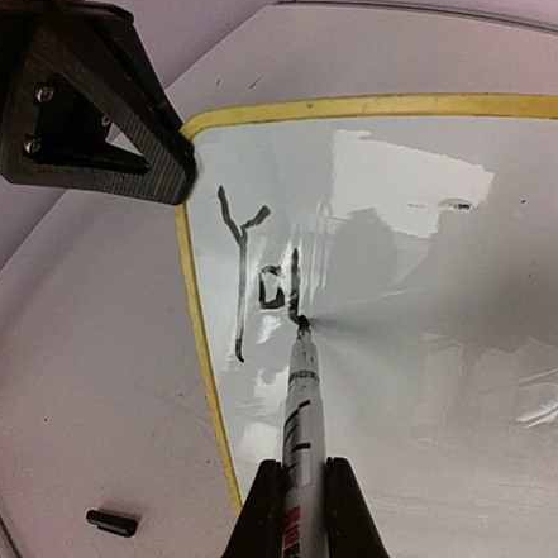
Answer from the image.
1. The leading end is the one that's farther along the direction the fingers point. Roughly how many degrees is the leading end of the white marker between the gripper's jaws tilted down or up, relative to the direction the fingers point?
0 deg
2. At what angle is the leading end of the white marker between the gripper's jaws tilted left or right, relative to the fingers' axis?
0 deg
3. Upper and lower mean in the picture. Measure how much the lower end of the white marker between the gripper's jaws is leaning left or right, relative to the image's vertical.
0 deg
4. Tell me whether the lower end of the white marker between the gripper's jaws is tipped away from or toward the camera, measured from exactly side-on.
toward
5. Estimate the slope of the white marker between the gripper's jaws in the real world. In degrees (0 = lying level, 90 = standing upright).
28 deg
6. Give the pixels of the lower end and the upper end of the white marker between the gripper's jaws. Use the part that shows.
column 303, row 557 and column 302, row 316
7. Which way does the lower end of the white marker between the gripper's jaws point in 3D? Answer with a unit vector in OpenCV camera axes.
(-0.05, 0.48, -0.87)
